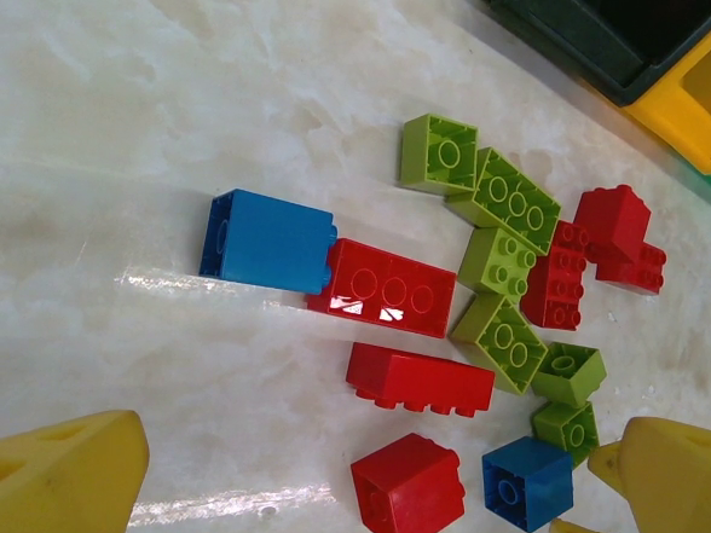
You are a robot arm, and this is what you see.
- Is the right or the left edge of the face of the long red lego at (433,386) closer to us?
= Left
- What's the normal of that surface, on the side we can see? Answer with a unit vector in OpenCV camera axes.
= [0.48, 0.03, -0.88]
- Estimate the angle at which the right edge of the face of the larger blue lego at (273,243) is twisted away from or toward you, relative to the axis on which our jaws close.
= Away by 33 deg
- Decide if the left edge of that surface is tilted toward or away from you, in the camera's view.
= Toward
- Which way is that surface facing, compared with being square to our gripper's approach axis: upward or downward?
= Up
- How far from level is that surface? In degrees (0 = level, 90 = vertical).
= 1 deg
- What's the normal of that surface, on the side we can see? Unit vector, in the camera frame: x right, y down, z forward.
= [0.50, -0.01, -0.86]
